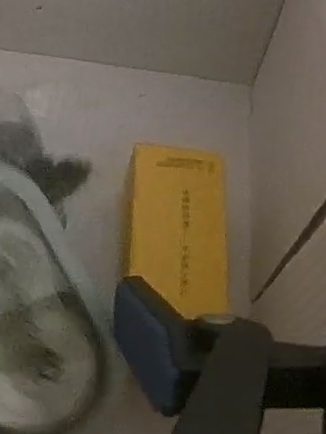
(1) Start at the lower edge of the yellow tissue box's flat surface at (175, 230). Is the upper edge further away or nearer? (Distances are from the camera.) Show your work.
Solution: Normal (right, down, forward): [0.20, -0.47, -0.86]
Result: further away
